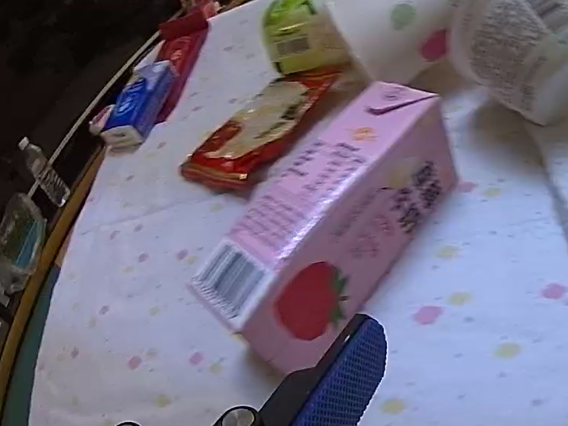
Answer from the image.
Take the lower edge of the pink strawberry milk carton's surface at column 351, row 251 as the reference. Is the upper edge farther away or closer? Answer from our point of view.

Closer.

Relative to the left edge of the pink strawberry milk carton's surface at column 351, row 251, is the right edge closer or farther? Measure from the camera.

Farther.

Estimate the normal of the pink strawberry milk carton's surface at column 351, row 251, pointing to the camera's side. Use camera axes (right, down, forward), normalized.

(0.55, 0.28, -0.78)

